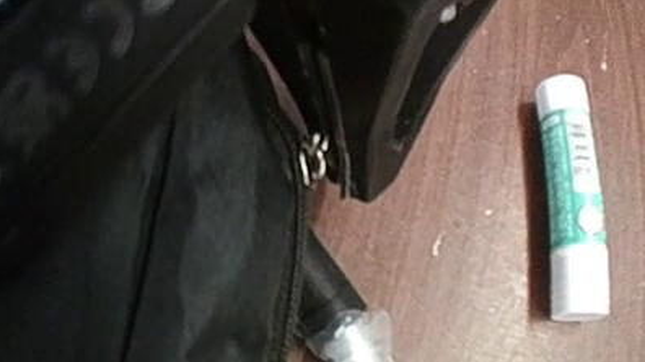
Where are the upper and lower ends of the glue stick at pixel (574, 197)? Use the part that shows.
(553, 76) and (583, 321)
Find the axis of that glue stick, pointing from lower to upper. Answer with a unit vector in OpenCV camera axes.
x=0.02, y=-0.93, z=0.36
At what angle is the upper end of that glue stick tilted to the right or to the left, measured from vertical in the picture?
Left by 7°
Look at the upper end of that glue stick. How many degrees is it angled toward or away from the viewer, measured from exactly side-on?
Away by 18°
